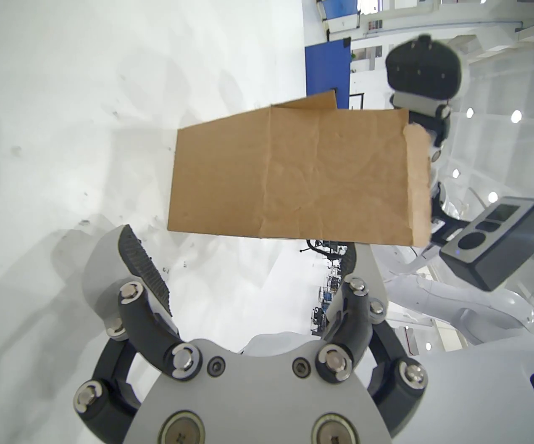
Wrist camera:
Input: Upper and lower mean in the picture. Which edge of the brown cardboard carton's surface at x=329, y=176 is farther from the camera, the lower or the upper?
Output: upper
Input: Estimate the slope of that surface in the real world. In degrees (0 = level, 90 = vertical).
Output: 79 degrees
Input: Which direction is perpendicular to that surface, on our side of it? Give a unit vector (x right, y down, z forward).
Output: x=-0.15, y=-0.08, z=-0.99
